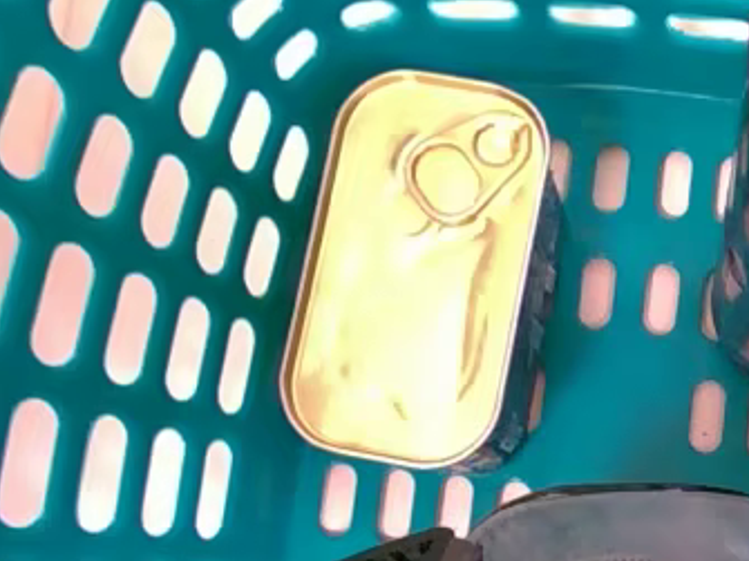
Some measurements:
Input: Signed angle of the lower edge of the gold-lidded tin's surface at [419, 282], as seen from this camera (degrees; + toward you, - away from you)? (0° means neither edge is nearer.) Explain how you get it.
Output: Normal (right, down, forward): (-0.35, -0.28, -0.89)
Result: 17
